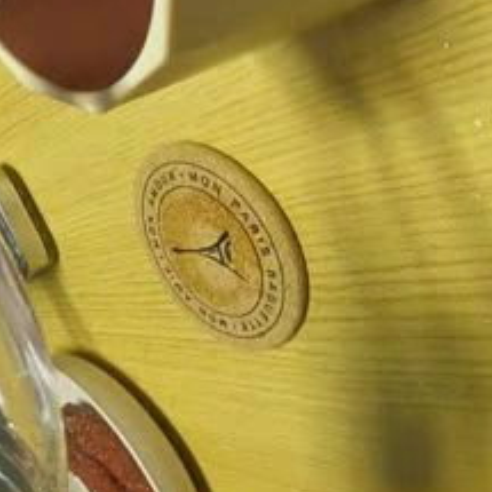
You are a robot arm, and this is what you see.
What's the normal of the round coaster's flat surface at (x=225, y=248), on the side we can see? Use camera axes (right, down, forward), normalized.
x=-0.73, y=0.38, z=-0.56
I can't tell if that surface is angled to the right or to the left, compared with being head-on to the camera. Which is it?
to the left
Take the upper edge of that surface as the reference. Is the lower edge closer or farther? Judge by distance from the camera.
farther
